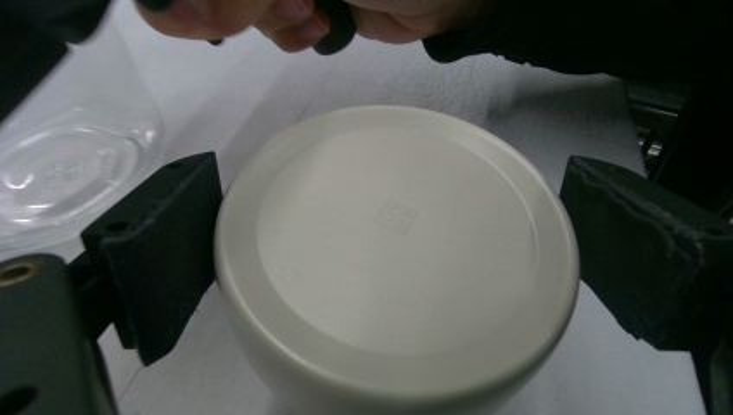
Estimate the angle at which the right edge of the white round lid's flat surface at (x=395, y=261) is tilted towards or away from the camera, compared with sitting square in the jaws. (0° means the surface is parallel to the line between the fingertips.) Away by 2 degrees.
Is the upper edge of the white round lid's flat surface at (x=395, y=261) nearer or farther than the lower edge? Farther.
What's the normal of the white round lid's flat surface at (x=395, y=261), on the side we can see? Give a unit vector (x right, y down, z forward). [0.04, -0.59, -0.81]
